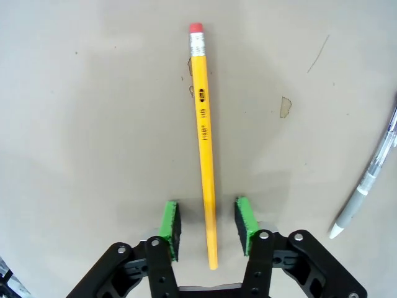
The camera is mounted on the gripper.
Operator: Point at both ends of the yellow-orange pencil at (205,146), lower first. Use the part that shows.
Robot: (213,269) and (196,23)
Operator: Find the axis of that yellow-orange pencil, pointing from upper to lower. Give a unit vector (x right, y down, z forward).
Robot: x=0.08, y=0.91, z=0.41
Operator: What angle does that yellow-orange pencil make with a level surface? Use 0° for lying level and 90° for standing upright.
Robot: 0 deg.
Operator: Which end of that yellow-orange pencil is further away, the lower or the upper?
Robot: Lower.
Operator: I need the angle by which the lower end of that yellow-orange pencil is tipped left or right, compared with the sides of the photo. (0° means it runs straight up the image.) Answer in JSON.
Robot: {"direction": "right", "degrees": 4}
